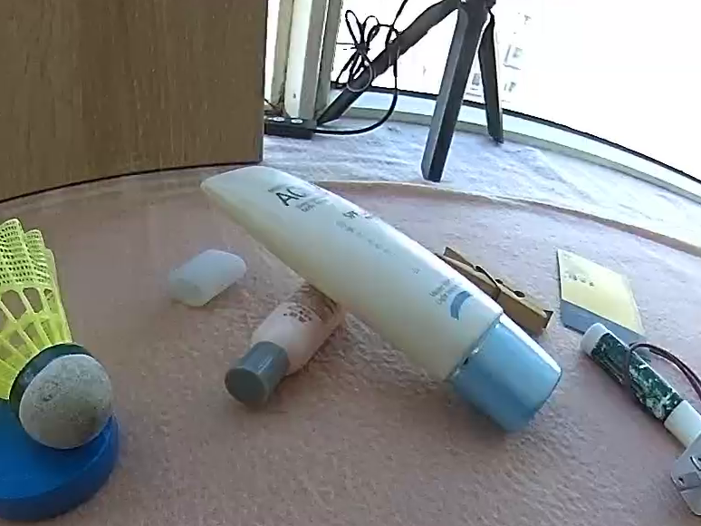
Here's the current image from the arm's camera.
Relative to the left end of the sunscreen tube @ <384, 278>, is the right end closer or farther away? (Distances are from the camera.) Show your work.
Ends: right <538, 411>; left <213, 167>
Axis, left to right (right, down, forward): (0.76, 0.58, -0.30)
Result: Closer.

